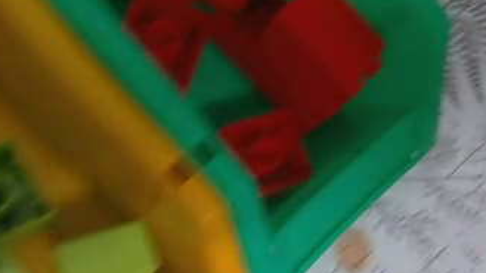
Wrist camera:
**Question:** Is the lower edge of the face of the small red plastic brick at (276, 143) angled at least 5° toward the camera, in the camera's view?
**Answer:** yes

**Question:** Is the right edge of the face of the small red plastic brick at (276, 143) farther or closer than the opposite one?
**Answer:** farther

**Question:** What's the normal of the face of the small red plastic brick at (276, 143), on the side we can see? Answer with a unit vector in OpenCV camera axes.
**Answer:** [0.24, -0.35, -0.91]

